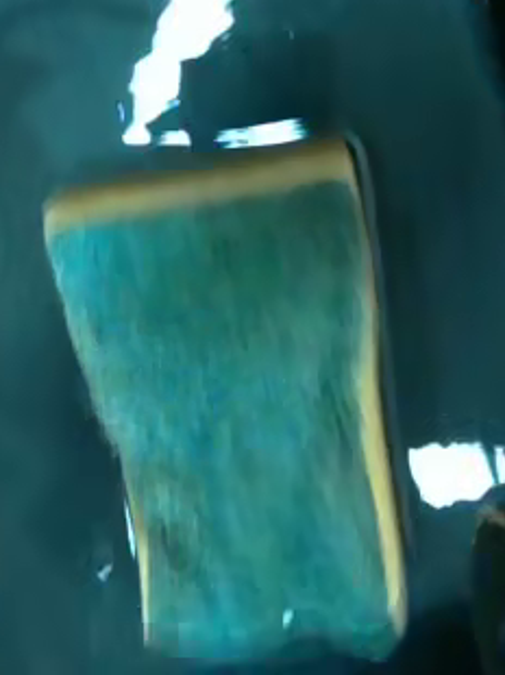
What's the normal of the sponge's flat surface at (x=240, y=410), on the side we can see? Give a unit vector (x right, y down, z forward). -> (0.00, 0.29, -0.96)
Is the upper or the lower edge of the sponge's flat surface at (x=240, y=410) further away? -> lower
